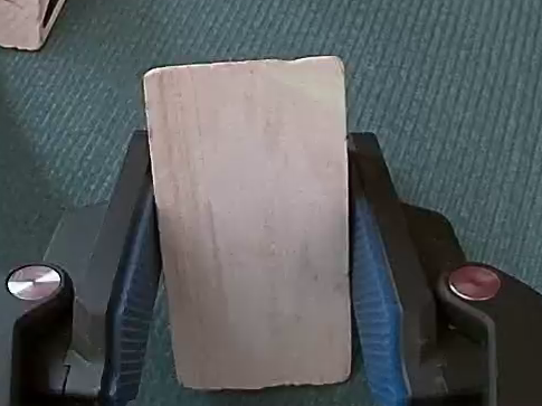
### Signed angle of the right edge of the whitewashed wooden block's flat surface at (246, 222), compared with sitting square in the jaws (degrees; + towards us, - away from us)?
5

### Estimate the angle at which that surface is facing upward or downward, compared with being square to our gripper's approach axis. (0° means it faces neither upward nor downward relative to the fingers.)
upward by 12 deg

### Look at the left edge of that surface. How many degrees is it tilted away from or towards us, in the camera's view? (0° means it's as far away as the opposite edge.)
away from us by 5 deg

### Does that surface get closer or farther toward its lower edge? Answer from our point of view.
farther

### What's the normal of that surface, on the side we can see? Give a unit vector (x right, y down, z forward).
[-0.05, 0.37, -0.93]

